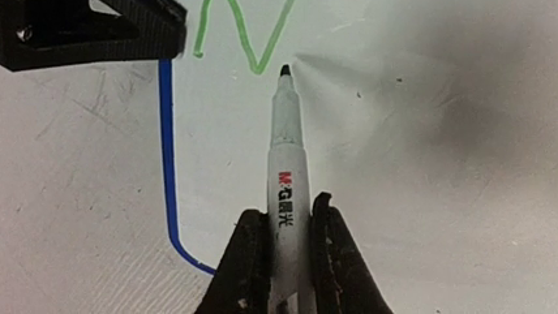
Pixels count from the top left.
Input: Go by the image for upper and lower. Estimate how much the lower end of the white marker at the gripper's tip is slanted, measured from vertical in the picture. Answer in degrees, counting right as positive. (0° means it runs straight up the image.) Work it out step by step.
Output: Ends: lower (x=294, y=313); upper (x=284, y=65)
Result: 2
